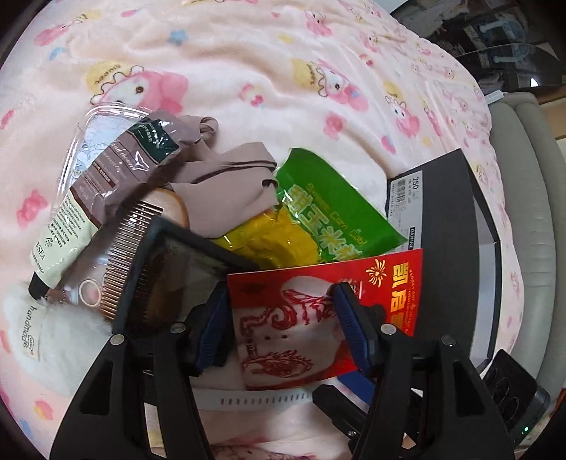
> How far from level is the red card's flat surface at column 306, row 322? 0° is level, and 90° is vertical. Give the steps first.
Normal (right, down, forward): (0.24, 0.07, -0.97)
Up: (0.44, -0.10, -0.89)
Result: 16 degrees
